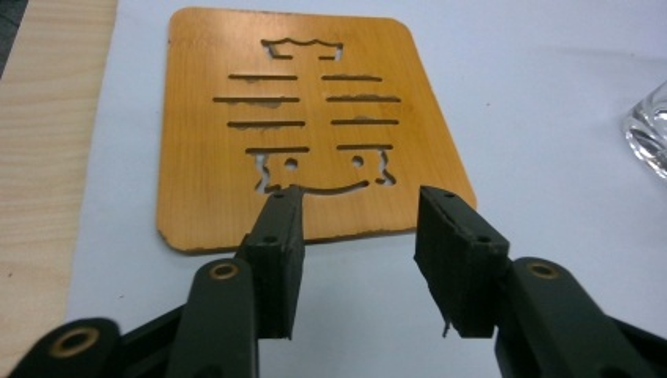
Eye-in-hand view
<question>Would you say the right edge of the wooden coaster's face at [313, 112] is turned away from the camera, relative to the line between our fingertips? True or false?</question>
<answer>True</answer>
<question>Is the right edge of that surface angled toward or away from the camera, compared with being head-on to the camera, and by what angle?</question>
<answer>11 degrees away from the camera</answer>
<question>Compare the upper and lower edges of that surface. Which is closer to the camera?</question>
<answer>The lower edge</answer>
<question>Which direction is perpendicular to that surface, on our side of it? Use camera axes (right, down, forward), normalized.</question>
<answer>x=0.19, y=-0.48, z=-0.86</answer>
